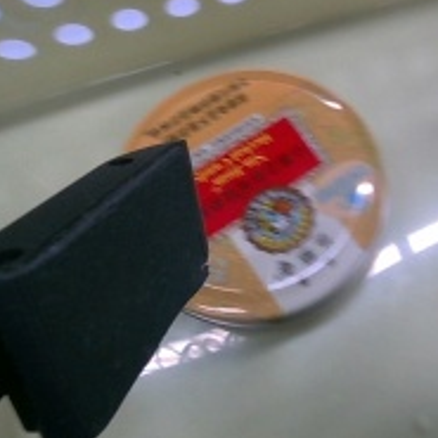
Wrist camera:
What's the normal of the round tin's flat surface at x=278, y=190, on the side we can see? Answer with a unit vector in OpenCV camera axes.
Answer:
x=-0.23, y=-0.26, z=-0.94
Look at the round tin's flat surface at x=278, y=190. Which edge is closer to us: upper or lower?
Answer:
lower
